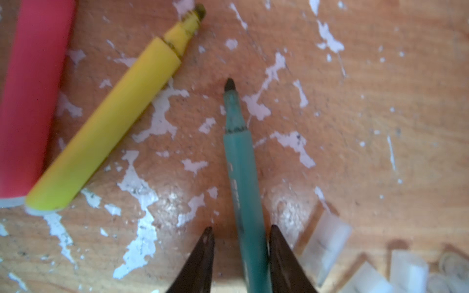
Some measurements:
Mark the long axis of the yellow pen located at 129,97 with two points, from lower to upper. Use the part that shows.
33,215 and 203,6
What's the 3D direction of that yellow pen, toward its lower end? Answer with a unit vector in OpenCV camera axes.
[-0.66, 0.75, 0.05]
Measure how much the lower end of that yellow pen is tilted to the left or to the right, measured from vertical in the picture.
left by 39°
